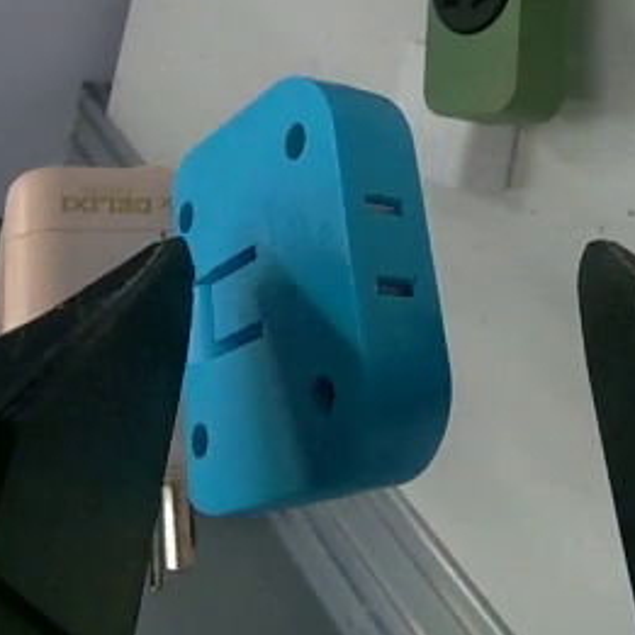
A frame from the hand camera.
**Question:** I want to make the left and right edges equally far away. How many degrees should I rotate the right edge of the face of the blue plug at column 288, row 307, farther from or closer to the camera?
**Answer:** Turn it farther from the camera by 55 degrees.

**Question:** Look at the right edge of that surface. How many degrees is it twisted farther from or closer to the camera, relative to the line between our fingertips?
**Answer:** Closer by 49 degrees.

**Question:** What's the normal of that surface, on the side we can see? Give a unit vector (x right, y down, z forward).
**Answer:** [-0.81, -0.01, -0.59]

